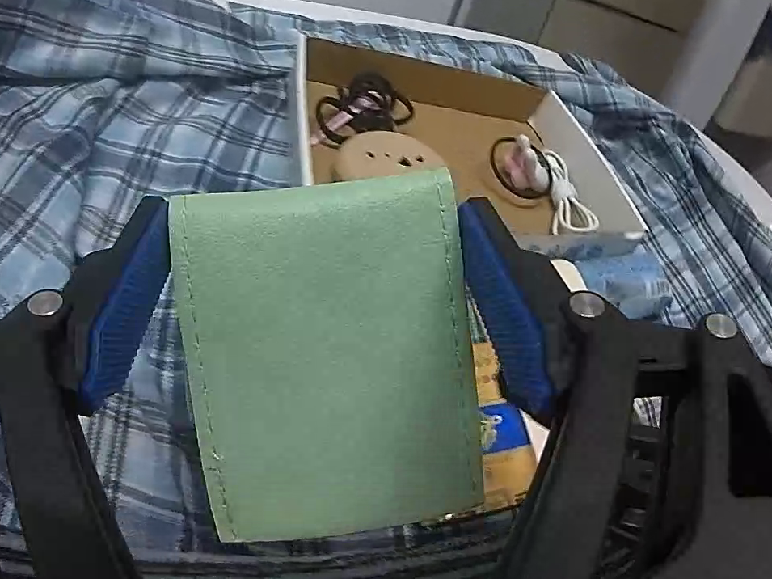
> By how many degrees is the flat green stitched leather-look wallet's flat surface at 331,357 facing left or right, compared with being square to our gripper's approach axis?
left by 2°
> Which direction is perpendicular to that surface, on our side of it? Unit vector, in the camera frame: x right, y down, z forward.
[0.12, 0.00, -0.99]
